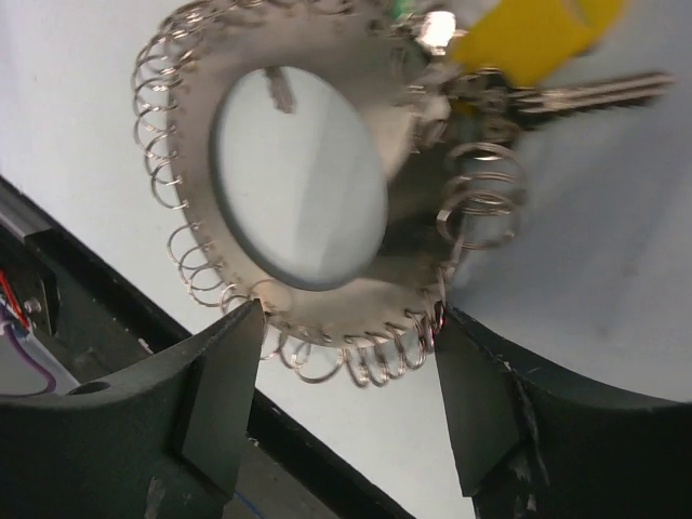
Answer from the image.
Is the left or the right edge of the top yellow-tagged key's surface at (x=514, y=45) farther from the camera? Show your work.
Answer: Normal (right, down, forward): (-0.47, 0.42, -0.78)
Result: left
